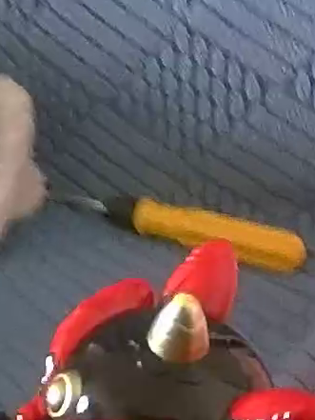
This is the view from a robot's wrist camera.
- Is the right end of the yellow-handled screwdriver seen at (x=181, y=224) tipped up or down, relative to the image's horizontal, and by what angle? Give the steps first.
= Ends: right (x=306, y=253); left (x=55, y=196)
Result: down by 13°
